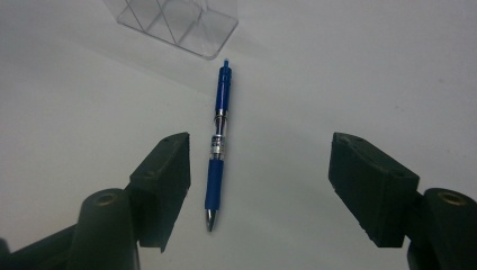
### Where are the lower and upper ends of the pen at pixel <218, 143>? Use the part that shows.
<209, 231> and <226, 59>

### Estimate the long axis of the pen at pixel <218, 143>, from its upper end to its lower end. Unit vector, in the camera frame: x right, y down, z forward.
x=-0.07, y=0.95, z=-0.31

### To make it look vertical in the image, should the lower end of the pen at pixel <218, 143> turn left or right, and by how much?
turn it 6° right

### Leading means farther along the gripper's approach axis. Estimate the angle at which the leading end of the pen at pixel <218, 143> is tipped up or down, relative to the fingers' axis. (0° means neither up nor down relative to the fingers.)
54° up

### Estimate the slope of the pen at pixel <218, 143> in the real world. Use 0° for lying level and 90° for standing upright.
2°

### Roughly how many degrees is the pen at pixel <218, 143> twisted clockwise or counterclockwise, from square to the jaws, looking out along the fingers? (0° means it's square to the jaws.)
5° clockwise

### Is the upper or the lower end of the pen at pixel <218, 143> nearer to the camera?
the lower end

